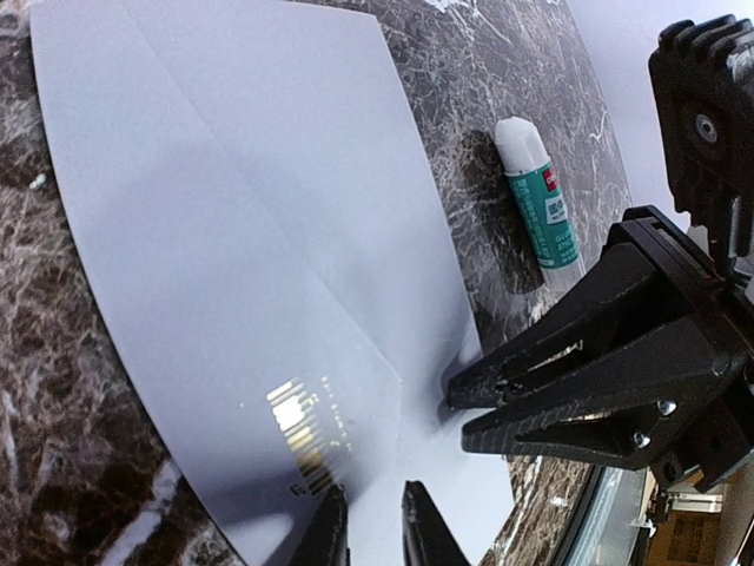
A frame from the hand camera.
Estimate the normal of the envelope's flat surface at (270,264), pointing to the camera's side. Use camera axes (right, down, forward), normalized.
(0.70, -0.09, -0.71)
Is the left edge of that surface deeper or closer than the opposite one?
closer
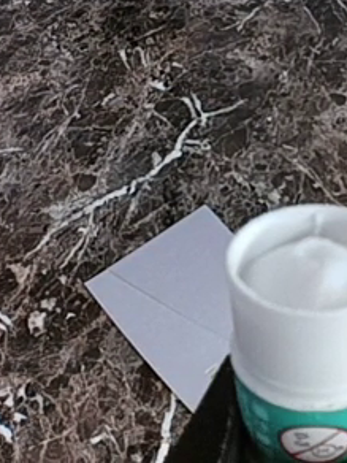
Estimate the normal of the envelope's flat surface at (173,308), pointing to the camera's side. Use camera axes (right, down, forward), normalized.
(0.13, -0.44, -0.89)
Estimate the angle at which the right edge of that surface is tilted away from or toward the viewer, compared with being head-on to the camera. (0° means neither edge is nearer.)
away by 8 degrees
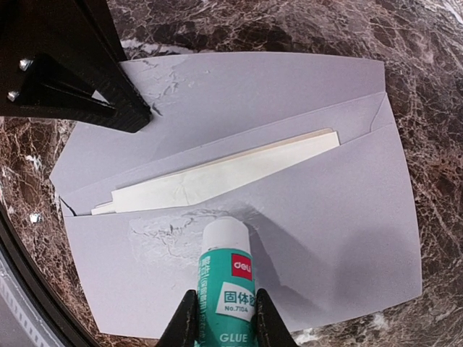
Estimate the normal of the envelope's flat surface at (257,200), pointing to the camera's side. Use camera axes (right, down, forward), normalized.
(-0.22, 0.05, -0.98)
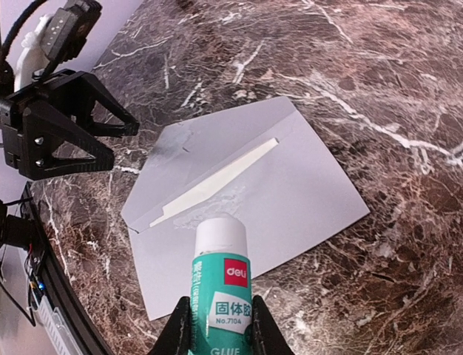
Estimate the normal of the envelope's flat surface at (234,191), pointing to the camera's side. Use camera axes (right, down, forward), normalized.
(-0.46, -0.34, -0.82)
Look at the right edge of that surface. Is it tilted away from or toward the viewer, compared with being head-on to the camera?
toward
